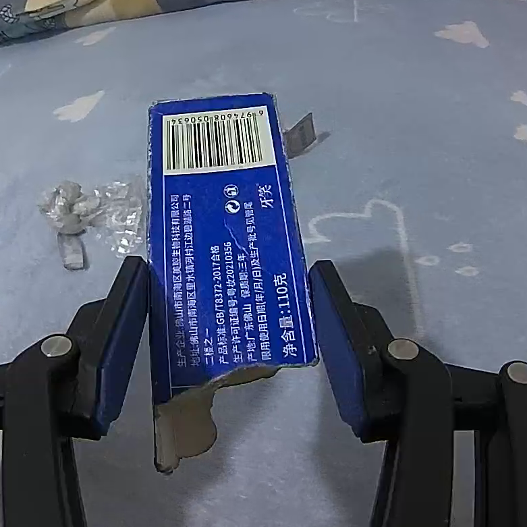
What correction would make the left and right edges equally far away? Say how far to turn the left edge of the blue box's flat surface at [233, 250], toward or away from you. turn it 4 degrees toward me
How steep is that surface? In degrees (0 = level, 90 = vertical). 17 degrees
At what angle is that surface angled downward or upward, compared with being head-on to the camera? 23 degrees upward
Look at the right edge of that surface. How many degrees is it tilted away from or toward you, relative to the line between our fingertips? 5 degrees toward me
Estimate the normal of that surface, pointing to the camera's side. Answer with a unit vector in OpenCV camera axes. x=-0.01, y=-0.36, z=-0.93
